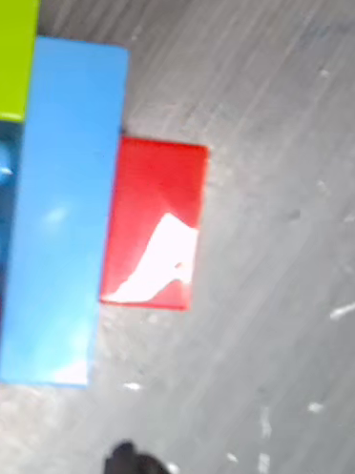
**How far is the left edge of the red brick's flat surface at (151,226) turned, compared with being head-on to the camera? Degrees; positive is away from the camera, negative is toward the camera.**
-33

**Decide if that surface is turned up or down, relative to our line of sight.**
down

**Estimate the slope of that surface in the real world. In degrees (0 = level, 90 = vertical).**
3°

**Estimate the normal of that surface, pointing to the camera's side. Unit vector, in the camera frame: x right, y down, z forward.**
x=0.56, y=0.19, z=-0.80

